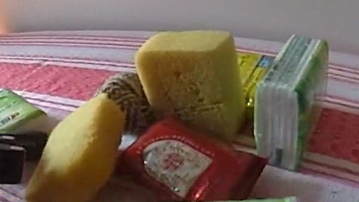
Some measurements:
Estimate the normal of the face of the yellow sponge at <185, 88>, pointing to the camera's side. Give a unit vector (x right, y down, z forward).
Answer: x=-0.41, y=0.57, z=-0.71
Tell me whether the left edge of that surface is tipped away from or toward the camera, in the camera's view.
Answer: away
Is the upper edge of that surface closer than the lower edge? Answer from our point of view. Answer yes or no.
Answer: yes
